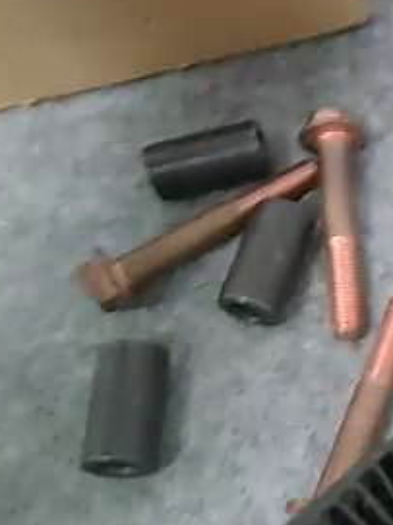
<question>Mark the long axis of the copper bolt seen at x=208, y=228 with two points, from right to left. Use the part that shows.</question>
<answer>x=318, y=165 and x=89, y=296</answer>
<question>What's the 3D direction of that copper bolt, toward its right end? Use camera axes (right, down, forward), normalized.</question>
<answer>(0.84, -0.55, 0.05)</answer>
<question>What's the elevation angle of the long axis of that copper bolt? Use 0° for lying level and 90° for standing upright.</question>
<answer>5°</answer>
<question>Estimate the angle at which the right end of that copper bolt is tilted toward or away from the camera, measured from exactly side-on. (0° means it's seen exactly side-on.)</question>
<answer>away by 4°</answer>
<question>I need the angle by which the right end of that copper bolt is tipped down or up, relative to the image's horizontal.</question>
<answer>up by 30°</answer>
